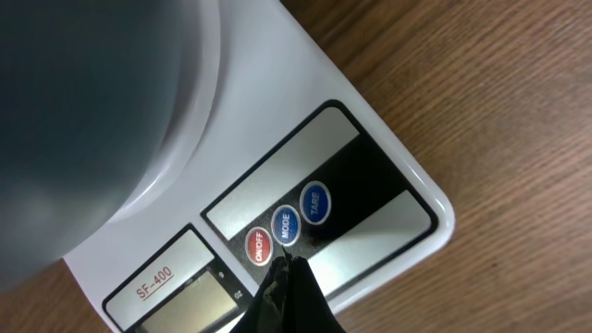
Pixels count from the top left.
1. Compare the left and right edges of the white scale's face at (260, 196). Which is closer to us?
The right edge.
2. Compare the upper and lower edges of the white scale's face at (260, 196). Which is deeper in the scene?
The lower edge.
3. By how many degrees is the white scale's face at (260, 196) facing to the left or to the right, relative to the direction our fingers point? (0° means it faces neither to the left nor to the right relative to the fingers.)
15 deg to the left.
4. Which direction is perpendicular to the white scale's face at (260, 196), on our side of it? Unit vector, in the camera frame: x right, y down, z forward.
x=-0.25, y=0.15, z=-0.96
